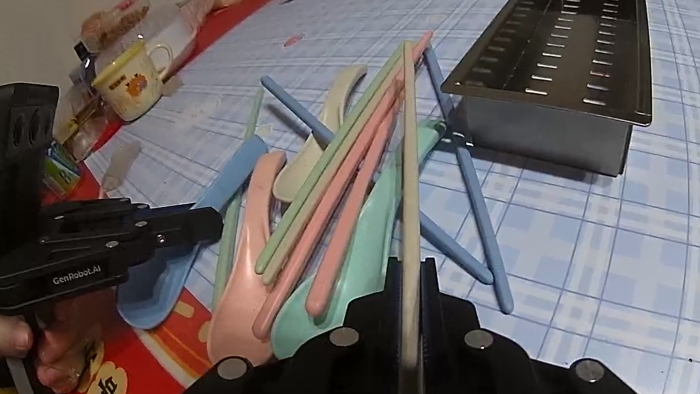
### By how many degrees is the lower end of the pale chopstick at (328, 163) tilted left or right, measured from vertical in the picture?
Left by 32°.

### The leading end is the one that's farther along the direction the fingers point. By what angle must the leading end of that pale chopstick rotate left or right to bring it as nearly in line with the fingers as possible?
Turn it left by 18°.

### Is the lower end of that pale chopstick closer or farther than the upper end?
Closer.

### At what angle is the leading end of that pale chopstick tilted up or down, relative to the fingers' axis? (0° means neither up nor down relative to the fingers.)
Up by 31°.

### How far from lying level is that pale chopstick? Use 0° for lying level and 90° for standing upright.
5°.

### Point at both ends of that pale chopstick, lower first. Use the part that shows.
(260, 280) and (404, 49)

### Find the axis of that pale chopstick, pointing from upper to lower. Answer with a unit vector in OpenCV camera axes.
(-0.38, 0.72, -0.58)

